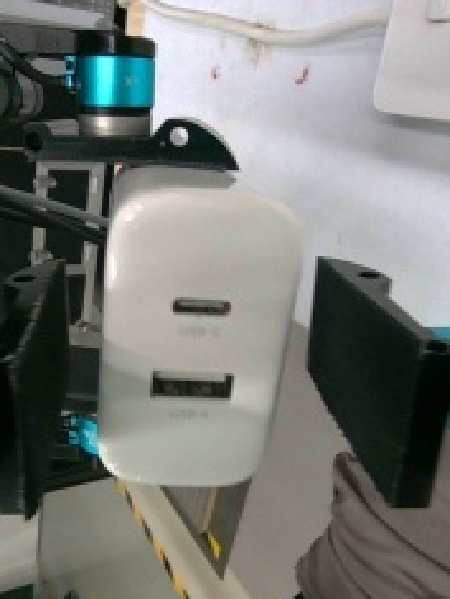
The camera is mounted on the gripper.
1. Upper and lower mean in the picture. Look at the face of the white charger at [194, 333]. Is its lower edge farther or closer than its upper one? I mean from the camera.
farther
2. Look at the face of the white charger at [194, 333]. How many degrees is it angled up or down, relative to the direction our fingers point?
9 degrees down
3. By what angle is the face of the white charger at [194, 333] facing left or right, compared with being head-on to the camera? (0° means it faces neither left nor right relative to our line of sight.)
4 degrees right
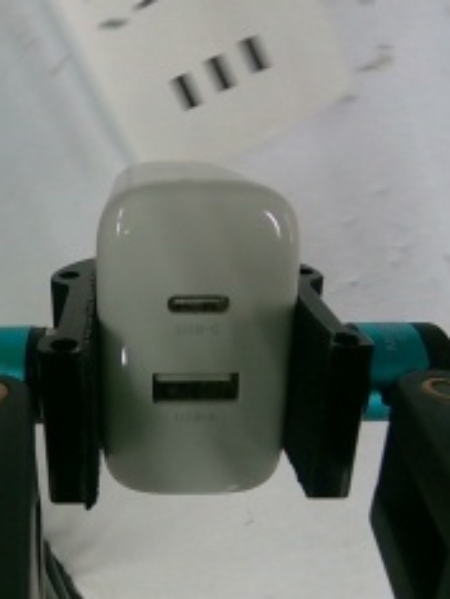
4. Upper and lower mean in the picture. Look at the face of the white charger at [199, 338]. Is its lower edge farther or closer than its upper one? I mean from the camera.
farther
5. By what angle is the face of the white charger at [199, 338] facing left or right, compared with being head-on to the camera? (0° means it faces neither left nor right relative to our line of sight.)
8 degrees right
